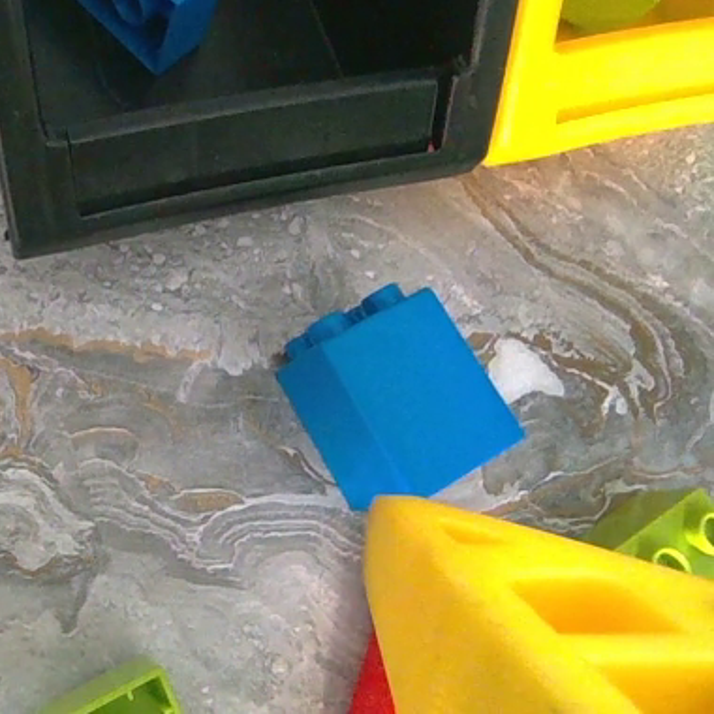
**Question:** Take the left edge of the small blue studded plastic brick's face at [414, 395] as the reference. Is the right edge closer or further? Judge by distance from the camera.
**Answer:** further

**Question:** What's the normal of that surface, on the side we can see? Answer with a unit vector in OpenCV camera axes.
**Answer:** (0.38, -0.26, -0.89)

